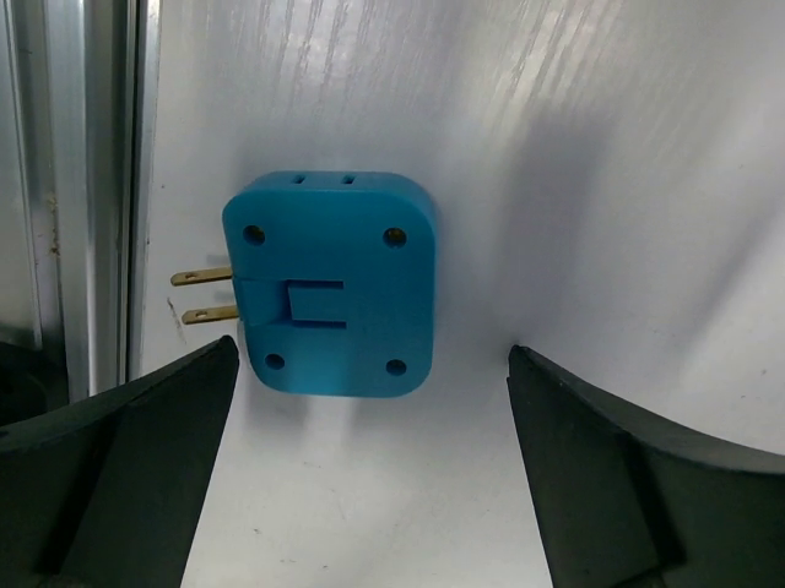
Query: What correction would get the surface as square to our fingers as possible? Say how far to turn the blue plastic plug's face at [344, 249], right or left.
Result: turn it right by 5 deg
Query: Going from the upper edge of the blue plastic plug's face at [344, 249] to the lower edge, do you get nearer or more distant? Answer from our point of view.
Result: more distant
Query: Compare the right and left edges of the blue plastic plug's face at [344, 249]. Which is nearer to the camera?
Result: the right edge
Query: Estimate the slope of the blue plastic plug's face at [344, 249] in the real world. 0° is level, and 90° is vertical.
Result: 2 deg
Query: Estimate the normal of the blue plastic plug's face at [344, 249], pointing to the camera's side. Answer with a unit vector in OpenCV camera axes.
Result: (-0.09, 0.51, -0.86)
